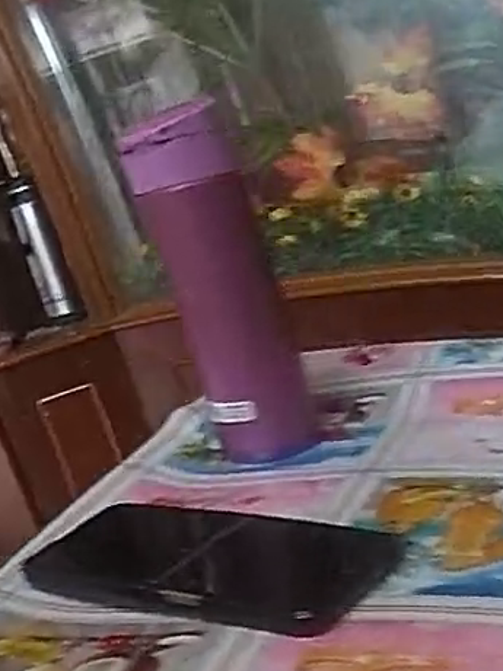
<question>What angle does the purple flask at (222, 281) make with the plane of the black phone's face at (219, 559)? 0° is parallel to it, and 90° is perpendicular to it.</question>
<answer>86°</answer>
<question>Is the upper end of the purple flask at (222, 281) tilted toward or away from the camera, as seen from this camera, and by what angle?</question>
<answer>toward the camera by 6°</answer>
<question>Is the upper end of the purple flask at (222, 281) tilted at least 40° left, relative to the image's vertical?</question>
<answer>nope</answer>
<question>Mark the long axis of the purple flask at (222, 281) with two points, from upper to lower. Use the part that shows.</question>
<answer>(157, 108) and (277, 459)</answer>
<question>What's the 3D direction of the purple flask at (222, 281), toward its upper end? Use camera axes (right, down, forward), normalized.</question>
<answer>[-0.26, -0.95, -0.17]</answer>
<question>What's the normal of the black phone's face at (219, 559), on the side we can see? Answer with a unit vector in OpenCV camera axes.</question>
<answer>[-0.21, -0.95, -0.22]</answer>
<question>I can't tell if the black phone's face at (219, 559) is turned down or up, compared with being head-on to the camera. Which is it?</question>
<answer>up</answer>
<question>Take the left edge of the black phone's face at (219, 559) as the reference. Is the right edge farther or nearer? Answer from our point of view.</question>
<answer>nearer</answer>
